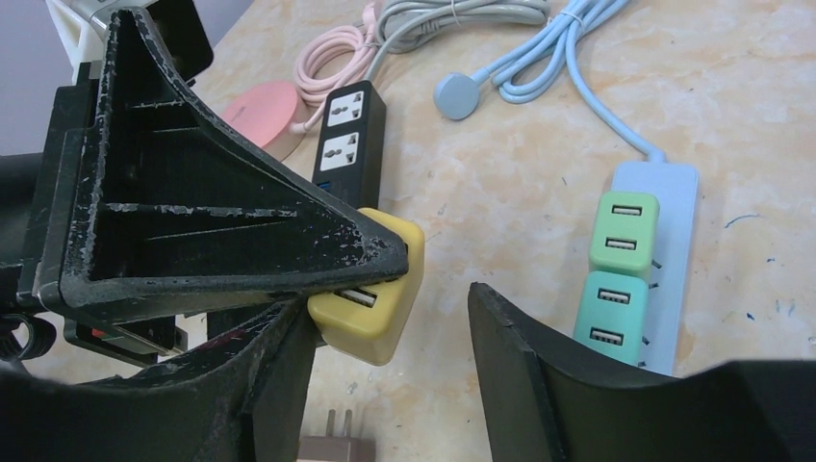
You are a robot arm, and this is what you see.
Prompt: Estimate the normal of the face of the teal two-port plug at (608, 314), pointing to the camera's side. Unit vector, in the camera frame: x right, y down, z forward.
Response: [-0.38, -0.48, -0.79]

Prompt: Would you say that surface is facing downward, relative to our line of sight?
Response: No.

